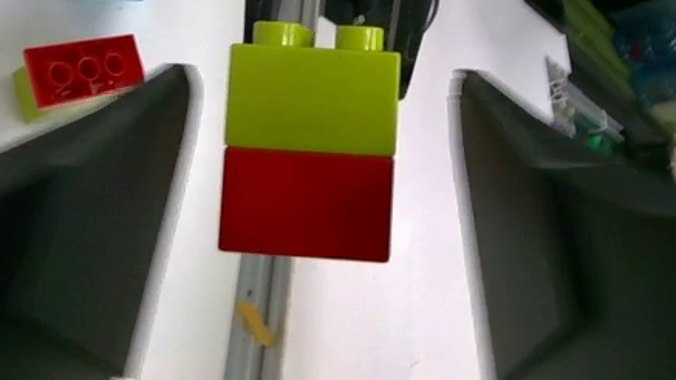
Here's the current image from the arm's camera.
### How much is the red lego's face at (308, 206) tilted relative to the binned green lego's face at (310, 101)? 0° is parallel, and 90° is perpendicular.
1 degree

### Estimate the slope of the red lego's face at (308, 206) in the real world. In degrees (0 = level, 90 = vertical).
54 degrees

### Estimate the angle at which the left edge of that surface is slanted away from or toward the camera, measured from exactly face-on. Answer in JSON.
{"direction": "away", "degrees": 5}

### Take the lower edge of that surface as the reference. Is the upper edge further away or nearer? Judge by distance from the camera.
nearer

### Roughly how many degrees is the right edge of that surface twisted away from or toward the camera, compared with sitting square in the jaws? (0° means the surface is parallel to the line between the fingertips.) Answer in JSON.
{"direction": "toward", "degrees": 2}

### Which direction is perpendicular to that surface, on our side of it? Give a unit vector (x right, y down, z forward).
x=-0.04, y=0.23, z=-0.97

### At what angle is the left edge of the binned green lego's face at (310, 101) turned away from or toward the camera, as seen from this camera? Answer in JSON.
{"direction": "away", "degrees": 4}

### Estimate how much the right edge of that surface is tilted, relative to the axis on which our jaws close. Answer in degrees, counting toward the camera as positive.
1

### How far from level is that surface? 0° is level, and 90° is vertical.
53 degrees

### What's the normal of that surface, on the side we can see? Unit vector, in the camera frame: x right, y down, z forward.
x=-0.03, y=0.21, z=-0.98

